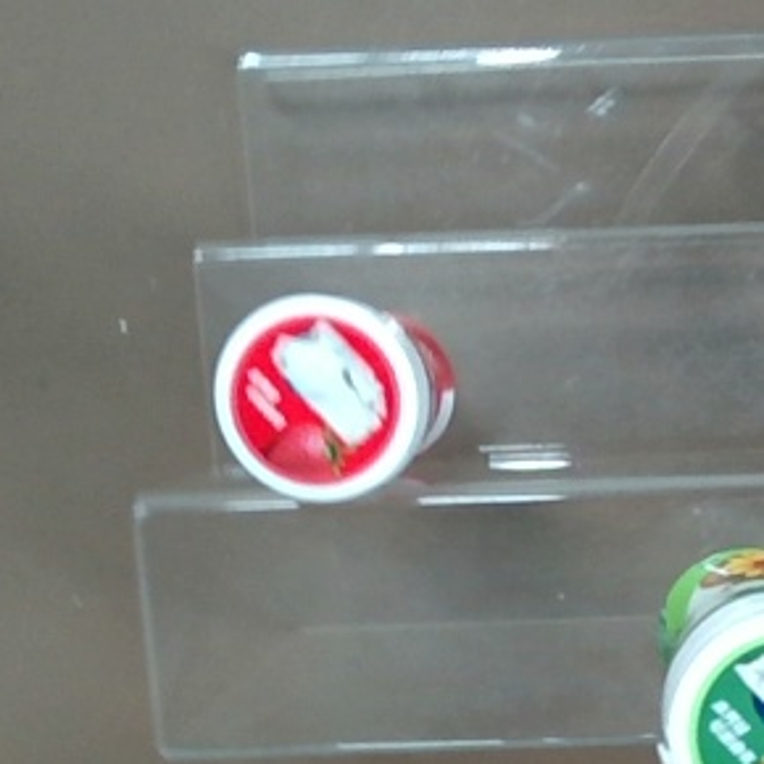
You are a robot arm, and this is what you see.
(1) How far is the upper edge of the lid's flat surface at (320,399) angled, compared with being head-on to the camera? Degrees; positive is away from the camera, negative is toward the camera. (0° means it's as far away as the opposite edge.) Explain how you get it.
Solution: Normal (right, down, forward): [-0.18, 0.03, -0.98]
Result: -3
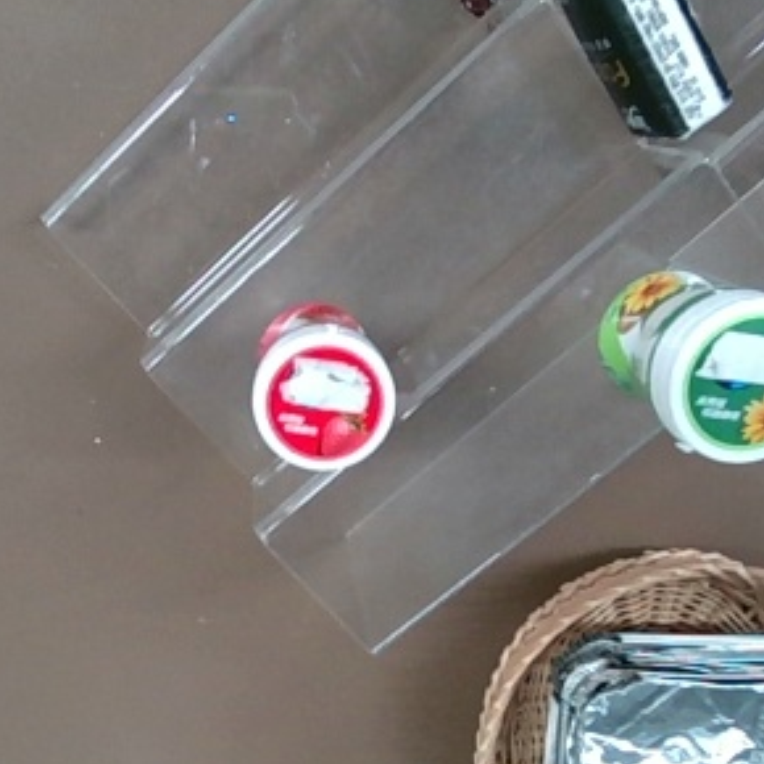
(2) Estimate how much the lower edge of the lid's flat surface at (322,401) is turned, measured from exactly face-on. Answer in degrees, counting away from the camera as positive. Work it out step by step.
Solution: Normal (right, down, forward): [0.14, 0.23, -0.96]
Result: 15
